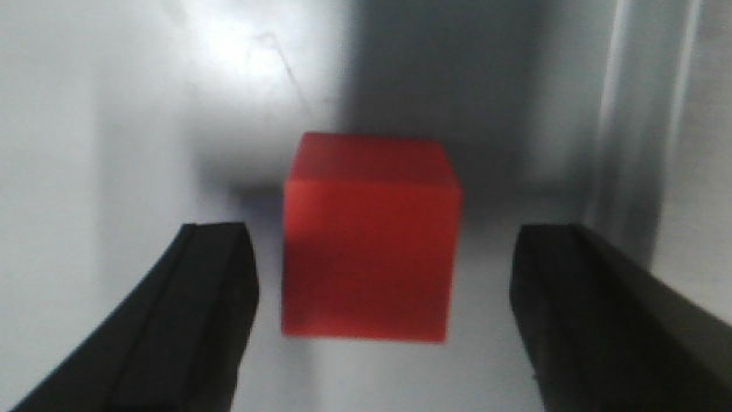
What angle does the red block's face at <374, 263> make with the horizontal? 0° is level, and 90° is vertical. 6 degrees.
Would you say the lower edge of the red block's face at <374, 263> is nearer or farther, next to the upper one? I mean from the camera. Farther.
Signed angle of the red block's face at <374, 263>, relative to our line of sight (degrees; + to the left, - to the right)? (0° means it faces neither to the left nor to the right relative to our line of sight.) 0
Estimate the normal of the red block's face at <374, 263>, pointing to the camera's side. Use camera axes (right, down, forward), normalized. x=-0.01, y=0.34, z=-0.94
